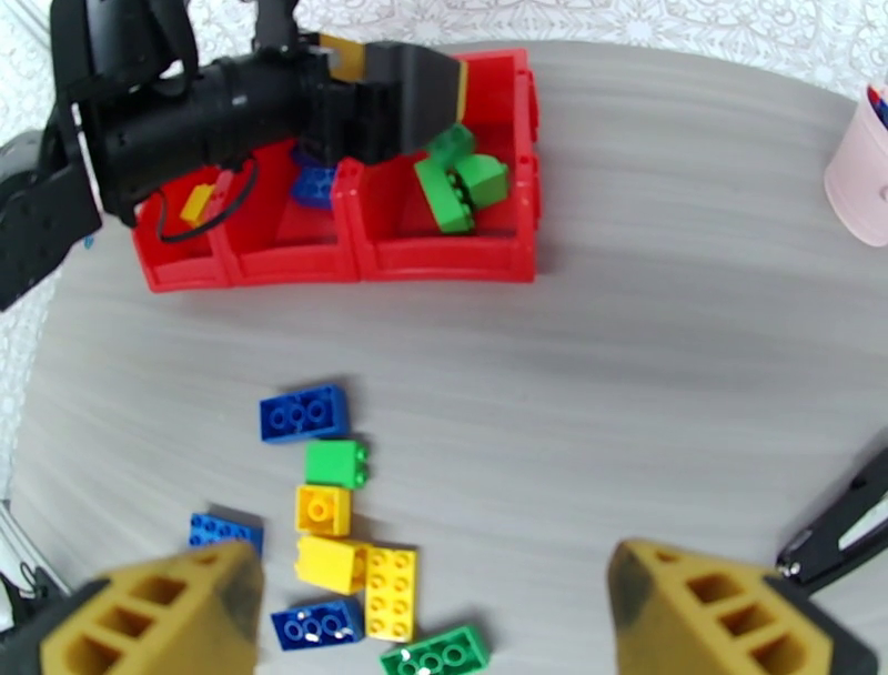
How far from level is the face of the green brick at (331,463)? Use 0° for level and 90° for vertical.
0°
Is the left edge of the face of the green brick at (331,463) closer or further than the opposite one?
further
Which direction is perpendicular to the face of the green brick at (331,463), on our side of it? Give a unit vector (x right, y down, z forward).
[-0.25, -0.33, -0.91]
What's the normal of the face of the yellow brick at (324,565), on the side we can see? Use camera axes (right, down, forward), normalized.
[-0.26, -0.33, -0.91]
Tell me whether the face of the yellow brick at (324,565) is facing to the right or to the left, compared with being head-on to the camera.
left
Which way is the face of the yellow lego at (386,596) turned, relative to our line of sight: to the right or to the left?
left
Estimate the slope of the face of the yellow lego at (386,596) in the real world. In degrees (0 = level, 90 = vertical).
2°
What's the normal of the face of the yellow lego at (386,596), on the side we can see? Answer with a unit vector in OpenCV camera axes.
[-0.23, -0.35, -0.91]
